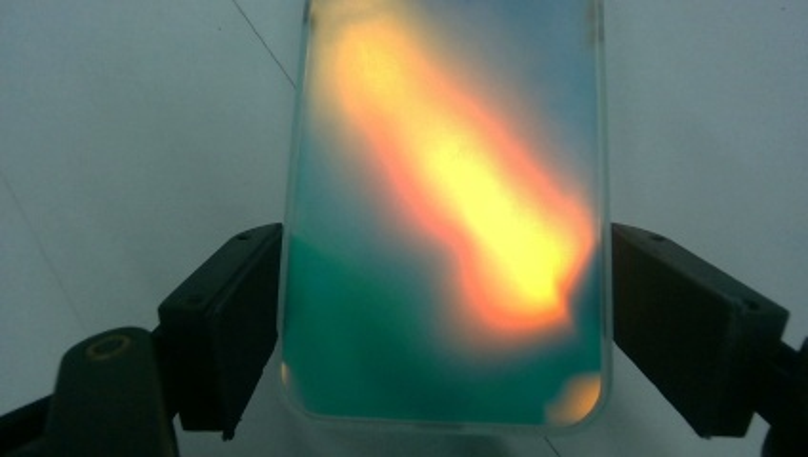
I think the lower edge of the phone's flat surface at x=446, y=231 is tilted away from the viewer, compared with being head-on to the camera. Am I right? No.
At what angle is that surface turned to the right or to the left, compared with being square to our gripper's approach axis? Left by 1°.
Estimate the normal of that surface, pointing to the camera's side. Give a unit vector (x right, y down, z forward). [-0.01, -0.18, -0.98]
